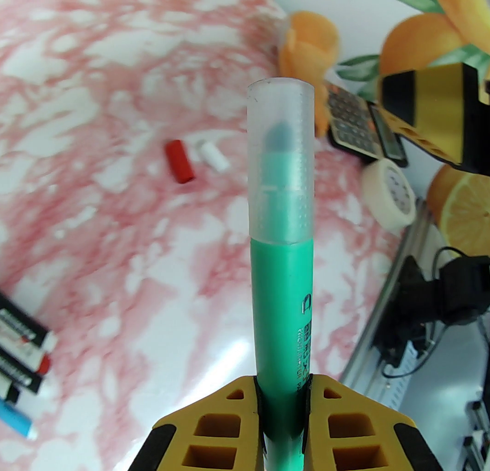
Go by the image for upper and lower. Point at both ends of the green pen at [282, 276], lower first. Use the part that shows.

[280, 470] and [283, 77]

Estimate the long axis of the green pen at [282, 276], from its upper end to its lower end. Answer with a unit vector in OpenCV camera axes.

(0.01, 0.99, 0.17)

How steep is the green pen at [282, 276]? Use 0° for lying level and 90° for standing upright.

24 degrees

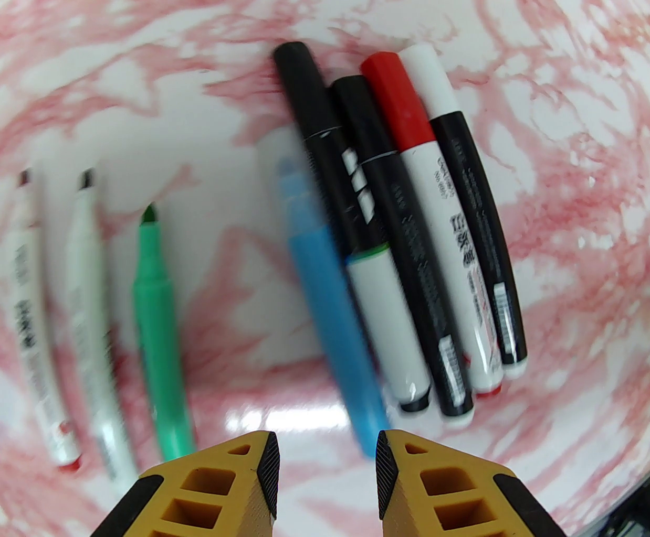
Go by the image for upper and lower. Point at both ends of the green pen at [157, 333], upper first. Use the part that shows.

[149, 204] and [181, 459]

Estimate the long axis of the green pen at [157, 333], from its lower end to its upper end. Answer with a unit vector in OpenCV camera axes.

(-0.04, -1.00, -0.05)

